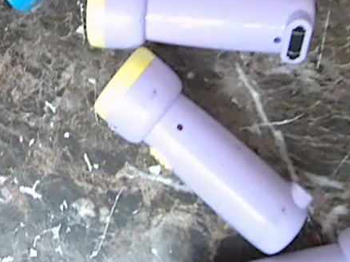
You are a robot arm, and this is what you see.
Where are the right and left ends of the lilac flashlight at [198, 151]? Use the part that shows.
[293, 238] and [115, 74]
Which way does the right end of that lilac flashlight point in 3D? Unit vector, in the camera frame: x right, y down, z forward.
[0.75, 0.65, 0.11]
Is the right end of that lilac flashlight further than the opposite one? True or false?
True
